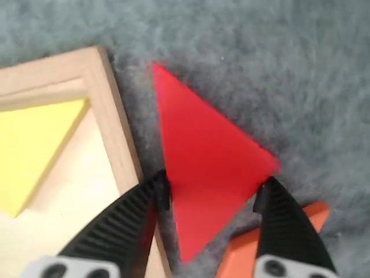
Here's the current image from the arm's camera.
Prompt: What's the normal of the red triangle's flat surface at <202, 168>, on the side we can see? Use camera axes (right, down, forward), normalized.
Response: x=-0.03, y=0.33, z=-0.94

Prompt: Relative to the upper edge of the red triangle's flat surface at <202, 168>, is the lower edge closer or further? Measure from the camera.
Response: further

